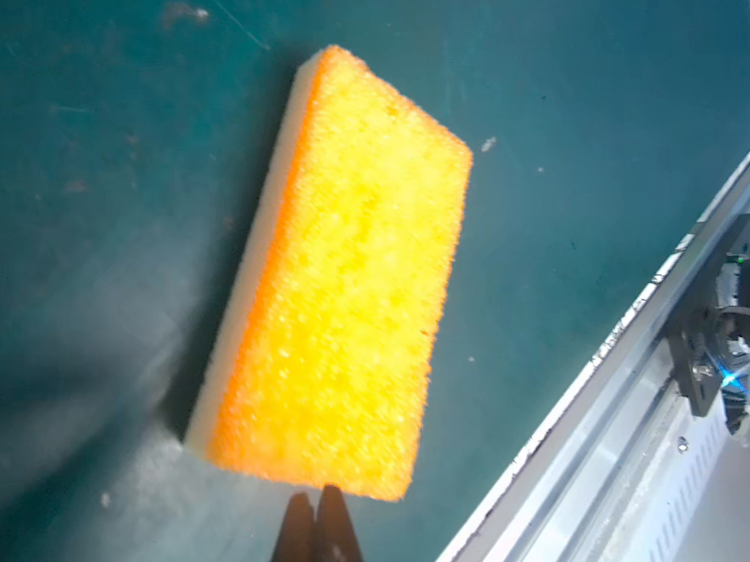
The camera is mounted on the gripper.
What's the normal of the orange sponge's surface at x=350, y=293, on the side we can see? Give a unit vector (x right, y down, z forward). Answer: (0.66, 0.01, -0.75)
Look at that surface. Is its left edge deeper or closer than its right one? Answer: Closer
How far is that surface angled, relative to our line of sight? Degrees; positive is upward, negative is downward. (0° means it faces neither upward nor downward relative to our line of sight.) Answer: -2
